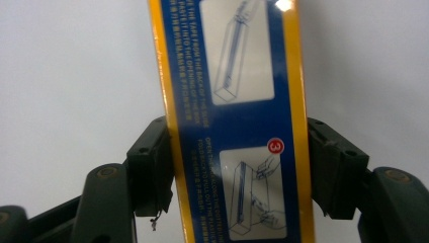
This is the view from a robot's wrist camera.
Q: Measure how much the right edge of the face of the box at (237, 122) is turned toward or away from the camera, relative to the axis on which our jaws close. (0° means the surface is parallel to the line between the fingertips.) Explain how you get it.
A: Normal (right, down, forward): [-0.05, 0.11, -0.99]
Line between the fingertips: [1.00, 0.01, 0.01]
Result: Toward the camera by 3 degrees
